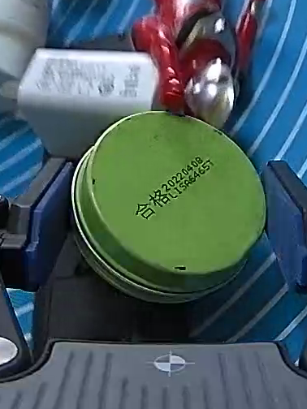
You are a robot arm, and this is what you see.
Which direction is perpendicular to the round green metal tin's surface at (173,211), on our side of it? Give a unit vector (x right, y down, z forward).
x=0.18, y=-0.43, z=-0.89
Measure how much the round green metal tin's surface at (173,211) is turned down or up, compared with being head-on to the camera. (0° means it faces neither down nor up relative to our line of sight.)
25 degrees up
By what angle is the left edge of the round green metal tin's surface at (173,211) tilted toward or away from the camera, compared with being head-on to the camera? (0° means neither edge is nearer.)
13 degrees toward the camera
